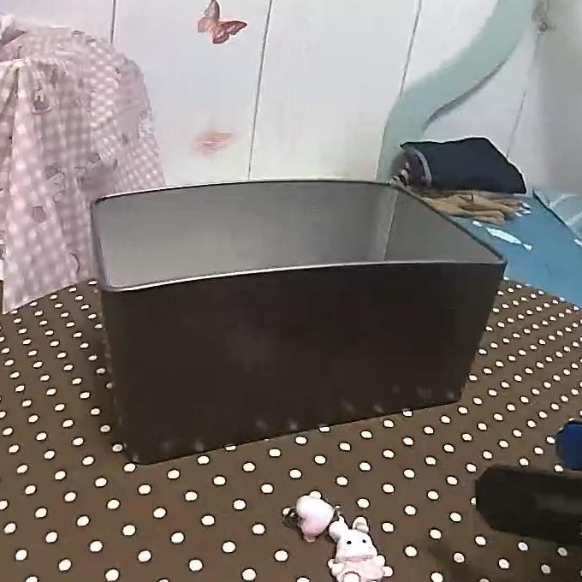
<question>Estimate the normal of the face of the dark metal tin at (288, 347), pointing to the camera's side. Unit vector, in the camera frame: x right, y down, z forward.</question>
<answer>[0.35, 0.47, -0.81]</answer>
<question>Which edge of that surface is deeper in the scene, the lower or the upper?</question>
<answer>The lower edge.</answer>
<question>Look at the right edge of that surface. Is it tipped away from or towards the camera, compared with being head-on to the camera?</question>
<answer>Away from the camera.</answer>
